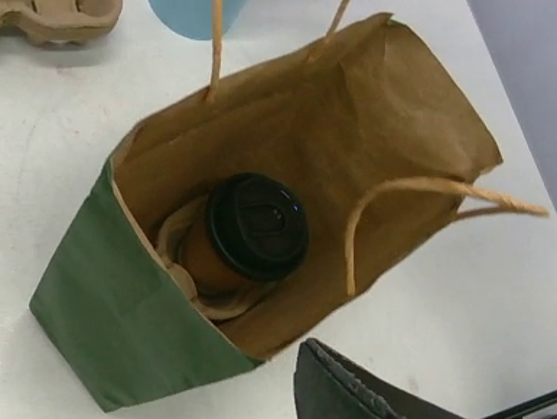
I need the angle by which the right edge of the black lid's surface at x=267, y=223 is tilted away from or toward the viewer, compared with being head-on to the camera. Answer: away from the viewer by 31°
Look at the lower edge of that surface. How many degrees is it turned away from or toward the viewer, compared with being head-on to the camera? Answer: toward the viewer by 23°
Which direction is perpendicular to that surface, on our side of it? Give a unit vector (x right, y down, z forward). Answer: (0.49, -0.36, -0.79)
